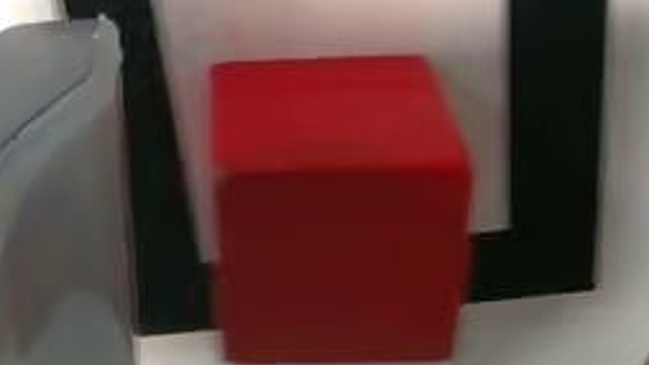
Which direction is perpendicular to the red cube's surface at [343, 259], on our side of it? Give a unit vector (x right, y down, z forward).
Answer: (0.09, 0.50, -0.86)
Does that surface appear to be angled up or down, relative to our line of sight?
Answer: down
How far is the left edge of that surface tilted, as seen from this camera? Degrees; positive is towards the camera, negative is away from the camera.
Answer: 7
